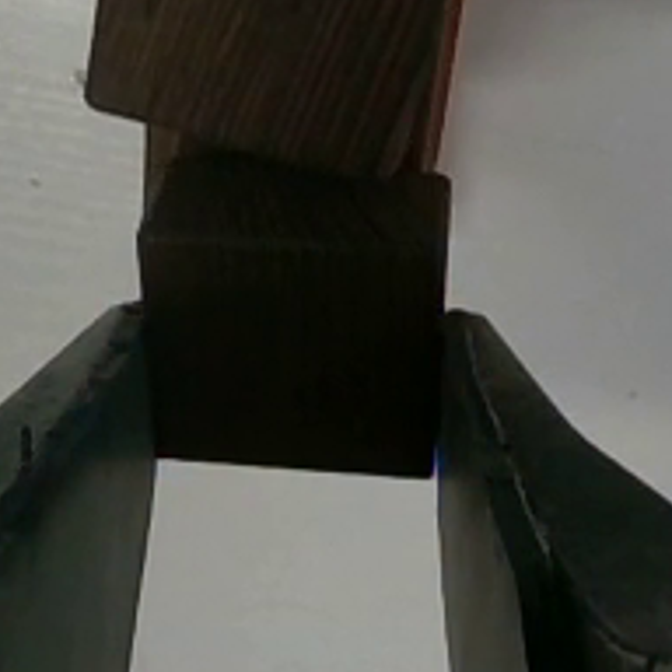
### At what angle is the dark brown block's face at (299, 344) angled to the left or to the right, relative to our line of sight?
left by 9°

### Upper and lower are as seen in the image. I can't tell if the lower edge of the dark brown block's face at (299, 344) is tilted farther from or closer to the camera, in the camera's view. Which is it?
farther

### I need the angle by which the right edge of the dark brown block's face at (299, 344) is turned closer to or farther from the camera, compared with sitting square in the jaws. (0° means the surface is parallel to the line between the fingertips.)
closer by 5°

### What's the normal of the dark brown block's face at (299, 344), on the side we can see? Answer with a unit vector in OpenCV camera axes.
x=-0.11, y=0.56, z=-0.82

